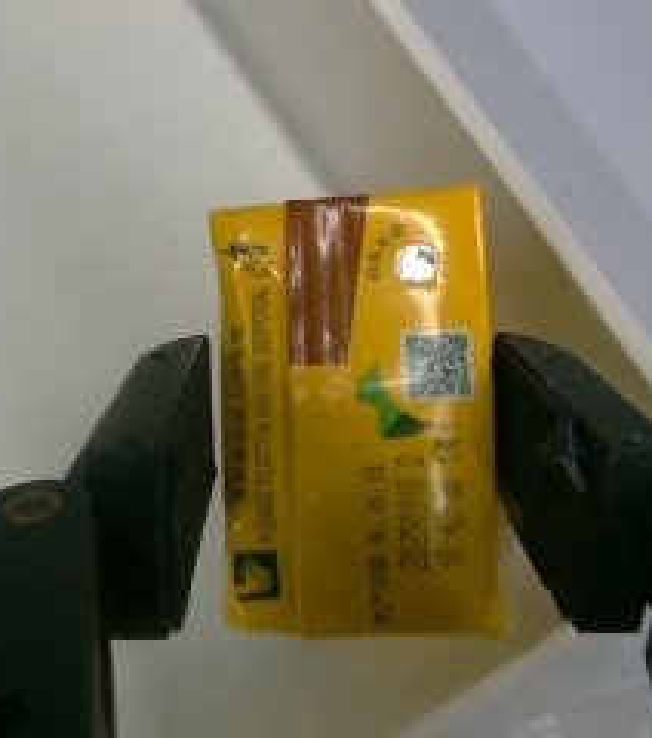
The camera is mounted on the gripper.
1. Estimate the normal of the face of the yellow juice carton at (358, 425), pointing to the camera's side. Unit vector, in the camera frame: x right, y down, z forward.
x=-0.05, y=-0.06, z=-1.00
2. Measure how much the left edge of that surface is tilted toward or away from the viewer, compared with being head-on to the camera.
0 deg.
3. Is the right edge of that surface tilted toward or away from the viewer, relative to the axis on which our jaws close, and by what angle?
Toward by 5 deg.
